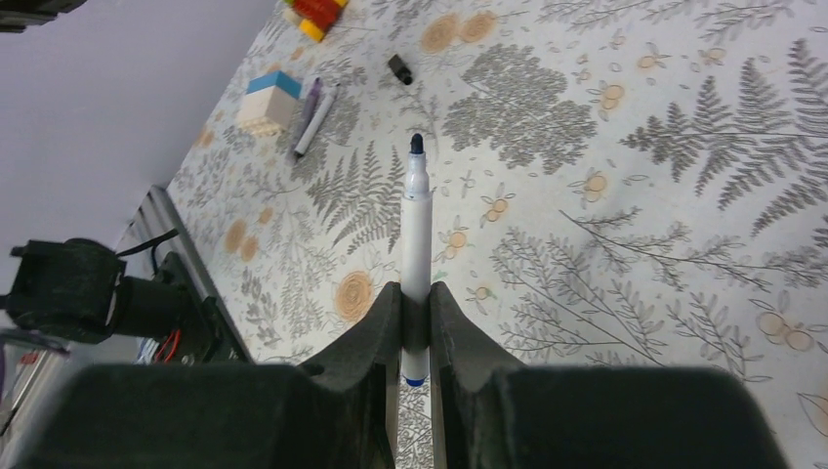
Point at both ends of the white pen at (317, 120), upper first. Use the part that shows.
(338, 83) and (296, 156)
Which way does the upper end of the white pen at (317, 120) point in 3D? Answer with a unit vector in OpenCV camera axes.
(0.50, -0.87, 0.00)
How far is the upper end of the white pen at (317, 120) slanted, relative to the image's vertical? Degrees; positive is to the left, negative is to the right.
-30
